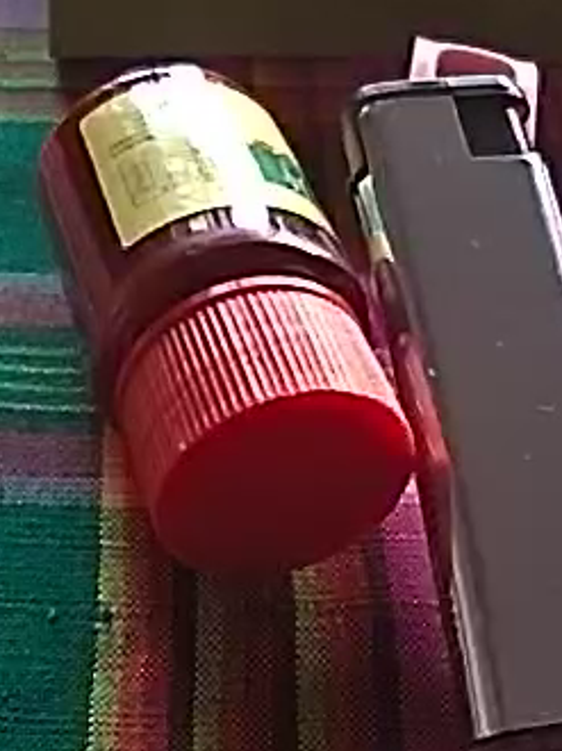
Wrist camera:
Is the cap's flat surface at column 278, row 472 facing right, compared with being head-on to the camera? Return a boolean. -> true
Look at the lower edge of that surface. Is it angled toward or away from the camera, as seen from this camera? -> away
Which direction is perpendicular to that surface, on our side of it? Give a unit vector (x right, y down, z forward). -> x=0.26, y=0.62, z=-0.74
